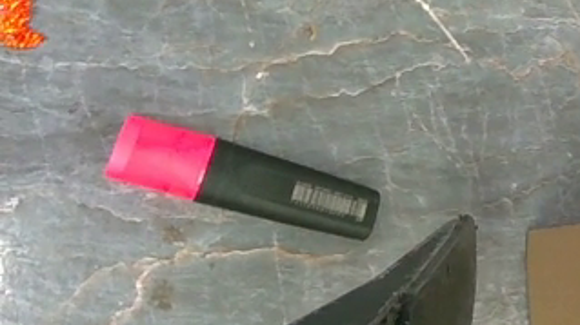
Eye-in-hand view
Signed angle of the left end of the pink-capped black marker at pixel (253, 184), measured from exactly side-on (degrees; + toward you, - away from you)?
8

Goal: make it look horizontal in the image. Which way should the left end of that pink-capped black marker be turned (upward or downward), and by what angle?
turn it 17° downward

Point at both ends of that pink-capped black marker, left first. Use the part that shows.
(116, 143) and (374, 220)

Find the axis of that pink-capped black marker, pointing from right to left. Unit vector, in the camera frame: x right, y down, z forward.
x=-0.93, y=-0.33, z=-0.16

